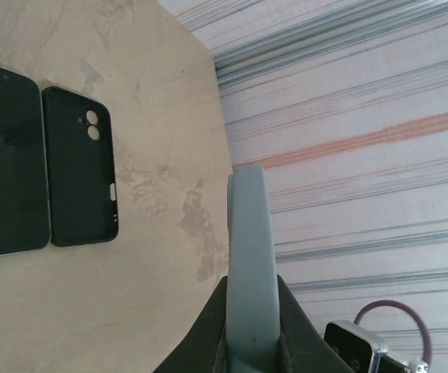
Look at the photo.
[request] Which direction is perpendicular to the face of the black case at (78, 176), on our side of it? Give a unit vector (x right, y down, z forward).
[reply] (0.90, -0.19, -0.39)
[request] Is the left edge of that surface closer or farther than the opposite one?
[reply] closer
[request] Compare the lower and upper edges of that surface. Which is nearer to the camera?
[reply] lower
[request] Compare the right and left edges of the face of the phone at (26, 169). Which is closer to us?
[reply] left
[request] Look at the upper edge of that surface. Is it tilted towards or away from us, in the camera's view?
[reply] away
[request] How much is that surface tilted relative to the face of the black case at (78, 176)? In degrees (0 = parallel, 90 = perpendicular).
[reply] 1°
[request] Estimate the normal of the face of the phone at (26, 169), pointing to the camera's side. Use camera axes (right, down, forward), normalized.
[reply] (0.90, -0.18, -0.40)
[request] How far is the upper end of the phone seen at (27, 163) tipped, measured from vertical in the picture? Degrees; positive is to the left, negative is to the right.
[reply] 1
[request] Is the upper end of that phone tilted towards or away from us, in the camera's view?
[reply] away
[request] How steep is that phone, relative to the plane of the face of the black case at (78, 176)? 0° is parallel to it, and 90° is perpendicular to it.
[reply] 1°
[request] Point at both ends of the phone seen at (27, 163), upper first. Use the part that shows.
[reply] (26, 72) and (28, 251)
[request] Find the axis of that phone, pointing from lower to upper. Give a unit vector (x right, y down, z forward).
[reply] (-0.12, -0.98, 0.17)
